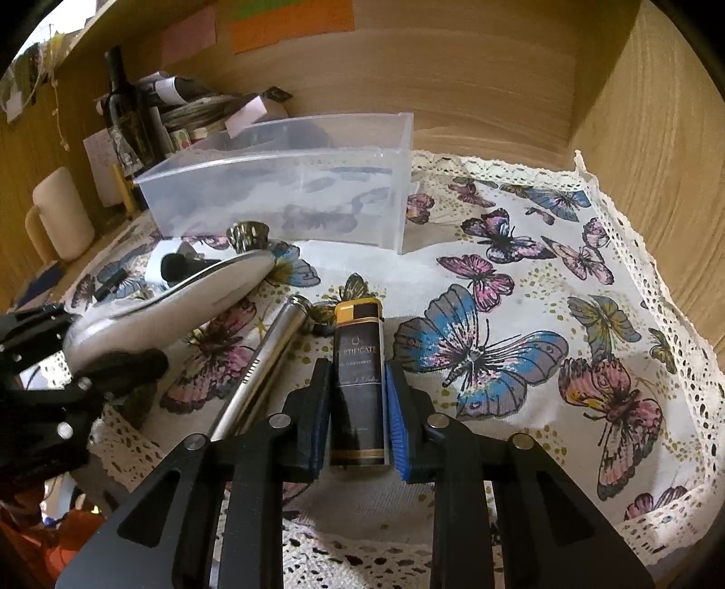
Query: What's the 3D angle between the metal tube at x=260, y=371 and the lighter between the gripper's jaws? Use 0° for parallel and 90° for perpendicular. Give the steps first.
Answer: Ends: upper x=304, y=298; lower x=221, y=445
Axis, lower to upper (right, down, forward): x=0.30, y=-0.69, z=0.66
Other ends: upper x=356, y=298; lower x=358, y=466
Other axis, lower to upper: x=-0.02, y=-0.78, z=0.63
Result: 20°
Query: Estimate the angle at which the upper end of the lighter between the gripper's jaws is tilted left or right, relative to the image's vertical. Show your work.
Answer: Ends: upper x=356, y=298; lower x=358, y=466
Result: left by 1°
